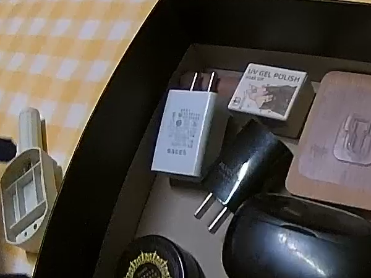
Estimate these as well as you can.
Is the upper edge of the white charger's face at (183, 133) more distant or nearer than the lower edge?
More distant.
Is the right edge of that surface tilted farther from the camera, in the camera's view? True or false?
False.
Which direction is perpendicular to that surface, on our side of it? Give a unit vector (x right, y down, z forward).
[-0.48, -0.30, -0.83]
